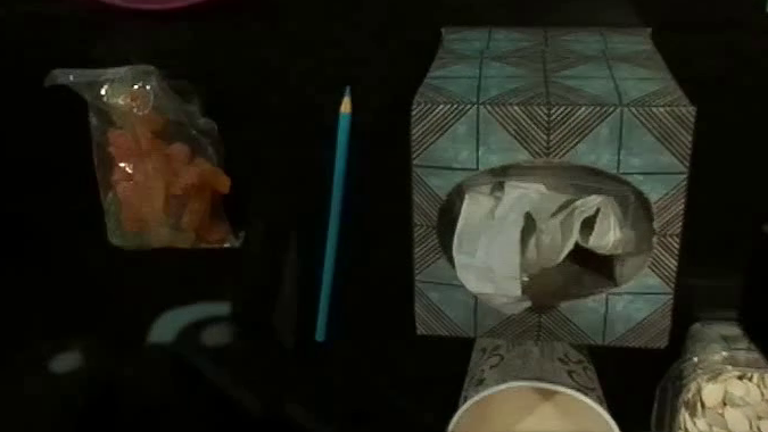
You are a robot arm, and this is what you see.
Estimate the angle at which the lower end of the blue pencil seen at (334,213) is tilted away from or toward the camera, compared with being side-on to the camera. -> Away from the camera by 28°.
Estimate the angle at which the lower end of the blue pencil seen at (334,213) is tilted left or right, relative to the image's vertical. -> Left by 6°.
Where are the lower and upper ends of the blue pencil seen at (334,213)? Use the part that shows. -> (320,341) and (348,86)
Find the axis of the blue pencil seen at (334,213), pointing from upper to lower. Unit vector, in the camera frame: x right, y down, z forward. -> (-0.12, 0.88, 0.45)
